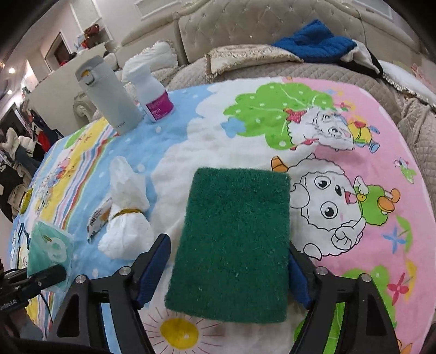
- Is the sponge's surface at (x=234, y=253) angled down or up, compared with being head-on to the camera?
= up
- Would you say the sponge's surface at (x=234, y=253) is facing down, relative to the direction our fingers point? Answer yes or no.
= no
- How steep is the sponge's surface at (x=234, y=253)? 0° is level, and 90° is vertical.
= 6°
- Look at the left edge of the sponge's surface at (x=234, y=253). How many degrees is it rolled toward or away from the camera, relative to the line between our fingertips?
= 9° away from the camera
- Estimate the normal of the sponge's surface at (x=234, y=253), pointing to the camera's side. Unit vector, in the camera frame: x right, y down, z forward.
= [-0.15, -0.56, -0.81]
